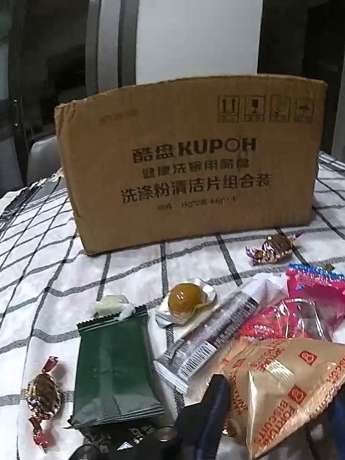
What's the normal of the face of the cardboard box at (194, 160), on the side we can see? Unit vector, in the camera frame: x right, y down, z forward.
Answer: [0.00, 0.48, -0.88]
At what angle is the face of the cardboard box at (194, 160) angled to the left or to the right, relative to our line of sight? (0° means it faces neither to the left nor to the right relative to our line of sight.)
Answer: to the right by 3°
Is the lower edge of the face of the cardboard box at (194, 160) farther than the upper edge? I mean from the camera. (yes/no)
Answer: yes
